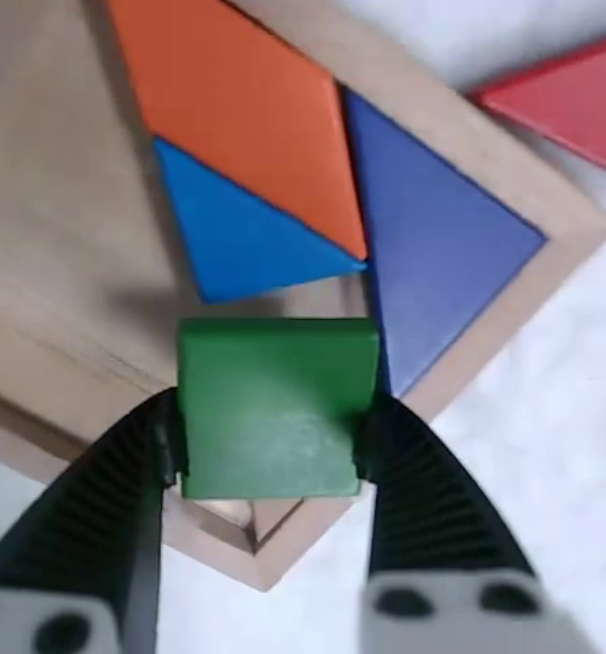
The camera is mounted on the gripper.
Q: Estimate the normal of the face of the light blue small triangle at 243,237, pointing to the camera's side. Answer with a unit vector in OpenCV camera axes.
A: (0.03, 0.42, -0.91)
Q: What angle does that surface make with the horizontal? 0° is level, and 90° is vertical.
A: 1 deg.
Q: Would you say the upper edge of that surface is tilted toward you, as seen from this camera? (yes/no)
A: Yes.
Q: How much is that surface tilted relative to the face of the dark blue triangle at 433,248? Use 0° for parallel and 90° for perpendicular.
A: 1 deg.
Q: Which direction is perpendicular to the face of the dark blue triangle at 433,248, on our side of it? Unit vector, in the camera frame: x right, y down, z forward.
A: (0.03, 0.41, -0.91)
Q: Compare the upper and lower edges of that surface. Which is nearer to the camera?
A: Upper.
